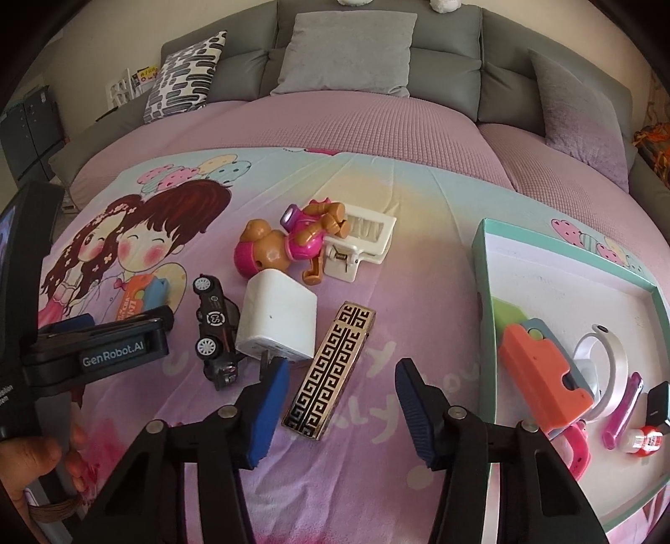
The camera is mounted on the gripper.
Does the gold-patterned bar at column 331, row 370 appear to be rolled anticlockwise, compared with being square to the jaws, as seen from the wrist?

No

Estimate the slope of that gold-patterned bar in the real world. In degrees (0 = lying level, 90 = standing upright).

1°

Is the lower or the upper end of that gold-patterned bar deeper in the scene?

The upper end

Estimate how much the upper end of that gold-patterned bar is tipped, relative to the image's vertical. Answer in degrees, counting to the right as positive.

25

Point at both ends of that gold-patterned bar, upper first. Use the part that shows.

column 361, row 305 and column 300, row 434

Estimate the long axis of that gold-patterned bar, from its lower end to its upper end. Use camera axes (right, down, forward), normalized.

[0.41, -0.73, 0.55]

